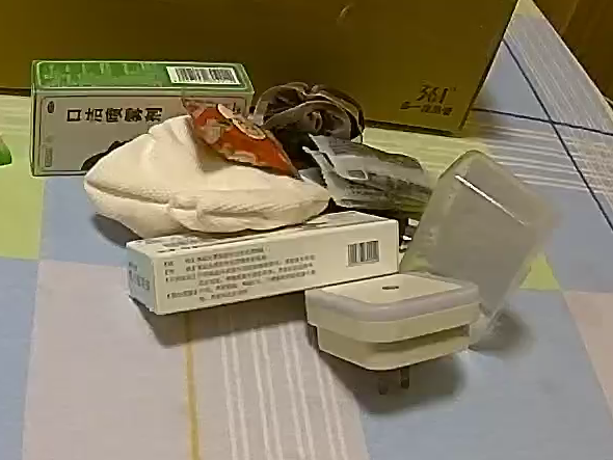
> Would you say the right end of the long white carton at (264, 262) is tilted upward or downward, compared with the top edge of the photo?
up
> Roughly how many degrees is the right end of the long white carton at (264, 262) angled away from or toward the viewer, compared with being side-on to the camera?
away by 27°
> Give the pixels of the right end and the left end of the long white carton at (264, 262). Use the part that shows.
(400, 238) and (129, 287)
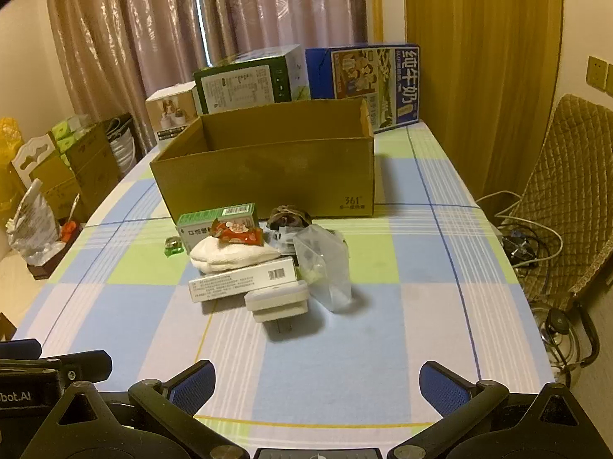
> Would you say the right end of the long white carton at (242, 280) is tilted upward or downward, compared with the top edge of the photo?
up
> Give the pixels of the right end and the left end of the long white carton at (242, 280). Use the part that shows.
(296, 267) and (190, 293)
